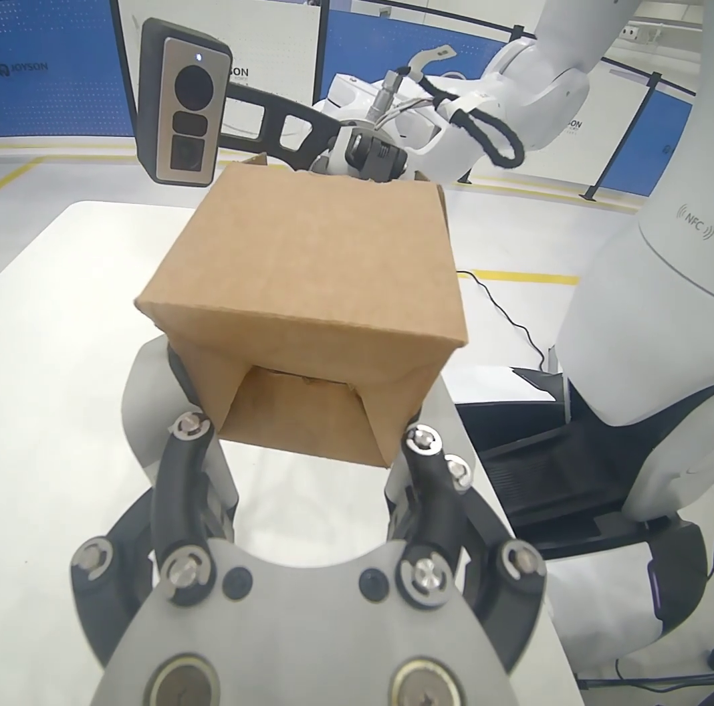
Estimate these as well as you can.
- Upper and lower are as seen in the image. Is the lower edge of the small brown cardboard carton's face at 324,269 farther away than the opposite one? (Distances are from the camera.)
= No.
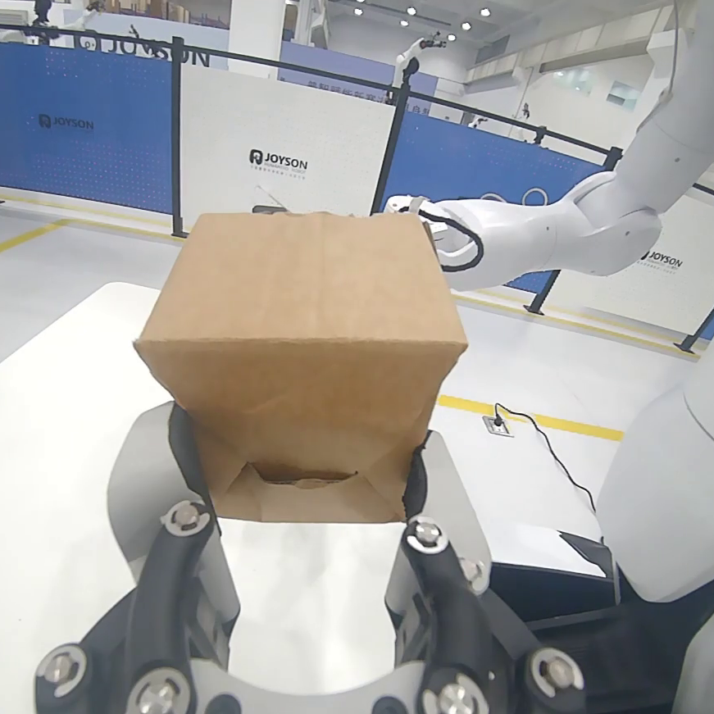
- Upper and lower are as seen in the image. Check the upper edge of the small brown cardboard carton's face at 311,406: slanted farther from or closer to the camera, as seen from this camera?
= Closer.
